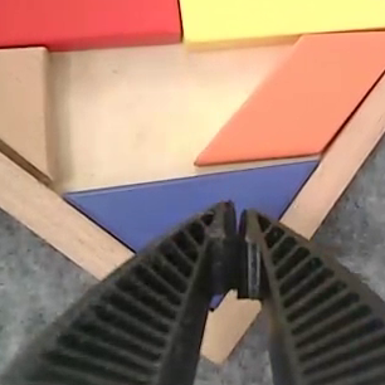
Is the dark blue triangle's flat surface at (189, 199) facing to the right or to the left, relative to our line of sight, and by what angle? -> 2 degrees right.
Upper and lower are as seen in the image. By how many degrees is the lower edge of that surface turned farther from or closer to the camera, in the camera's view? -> 4 degrees closer.
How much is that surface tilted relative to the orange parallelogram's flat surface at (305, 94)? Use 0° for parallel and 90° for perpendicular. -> 1 degree.
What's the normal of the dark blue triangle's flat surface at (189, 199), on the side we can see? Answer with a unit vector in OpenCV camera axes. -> [0.04, -0.08, -1.00]
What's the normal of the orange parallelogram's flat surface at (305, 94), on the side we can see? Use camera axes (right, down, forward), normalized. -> [0.04, -0.06, -1.00]
